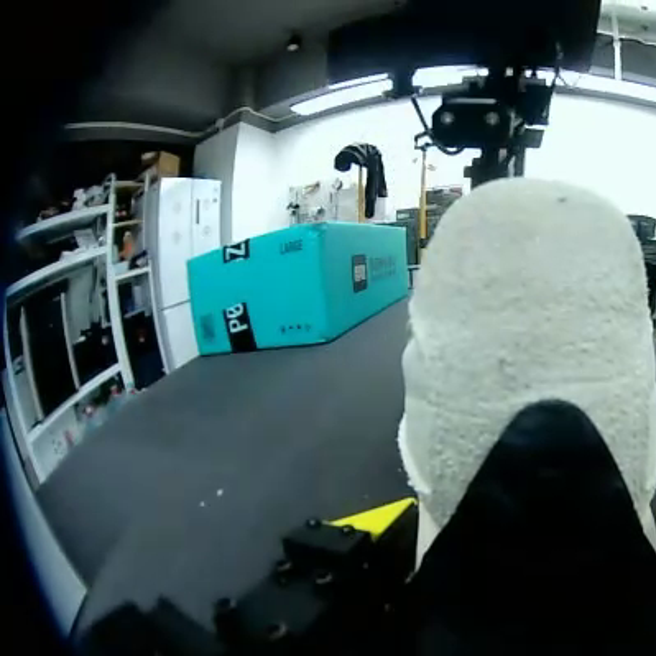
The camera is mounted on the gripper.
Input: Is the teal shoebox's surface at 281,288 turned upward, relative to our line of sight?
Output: nope
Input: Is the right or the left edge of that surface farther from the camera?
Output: the left edge
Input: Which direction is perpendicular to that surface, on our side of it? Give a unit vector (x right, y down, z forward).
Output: [-0.44, 0.25, -0.86]
